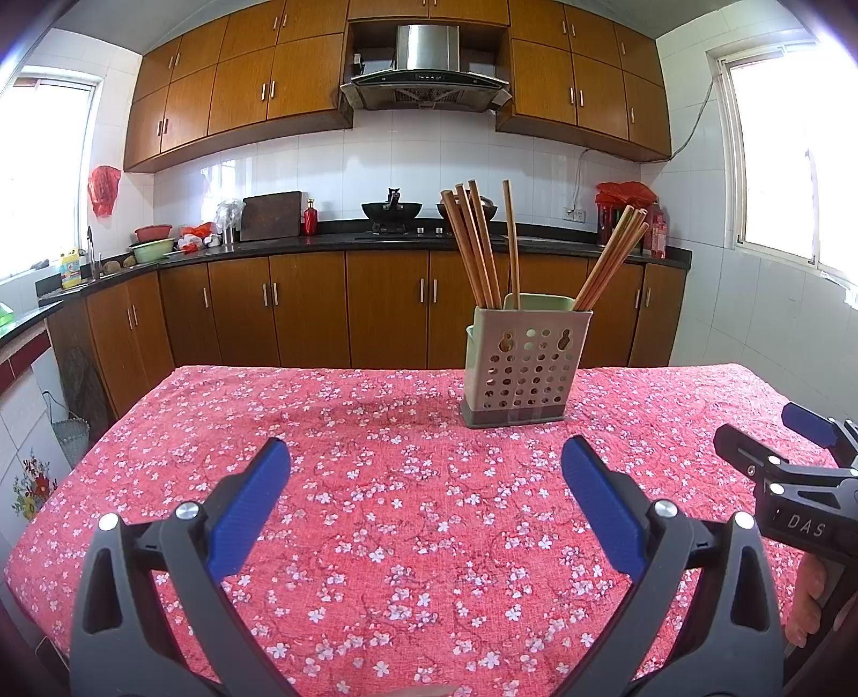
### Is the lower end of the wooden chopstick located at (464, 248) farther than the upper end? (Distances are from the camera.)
yes

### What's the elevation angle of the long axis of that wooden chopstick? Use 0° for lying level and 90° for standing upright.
61 degrees

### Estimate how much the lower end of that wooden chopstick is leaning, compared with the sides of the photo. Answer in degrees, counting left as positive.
-17

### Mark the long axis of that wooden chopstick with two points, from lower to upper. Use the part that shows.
(482, 308) and (446, 189)

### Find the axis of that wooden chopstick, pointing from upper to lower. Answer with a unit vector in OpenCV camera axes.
x=0.31, y=0.69, z=0.66

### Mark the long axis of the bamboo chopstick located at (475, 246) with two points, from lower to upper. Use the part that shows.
(491, 309) and (458, 183)

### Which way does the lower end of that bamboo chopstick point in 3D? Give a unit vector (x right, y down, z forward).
x=0.30, y=0.71, z=0.64

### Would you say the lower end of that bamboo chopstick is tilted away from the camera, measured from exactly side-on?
yes

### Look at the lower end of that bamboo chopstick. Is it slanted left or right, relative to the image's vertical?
right

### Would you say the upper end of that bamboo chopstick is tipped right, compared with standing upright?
no

